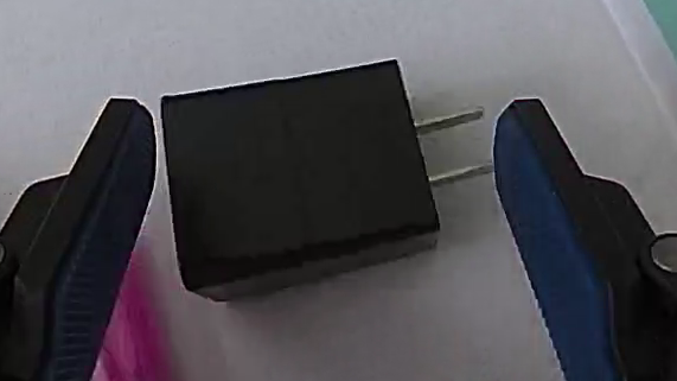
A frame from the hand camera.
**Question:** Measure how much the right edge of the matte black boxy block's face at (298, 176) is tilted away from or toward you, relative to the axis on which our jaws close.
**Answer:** 3 degrees toward.

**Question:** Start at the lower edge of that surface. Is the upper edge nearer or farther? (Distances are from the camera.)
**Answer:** Farther.

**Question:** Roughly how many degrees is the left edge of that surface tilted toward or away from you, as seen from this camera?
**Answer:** 5 degrees away.

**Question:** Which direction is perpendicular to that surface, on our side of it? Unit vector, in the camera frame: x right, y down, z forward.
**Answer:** [-0.03, -0.21, -0.98]

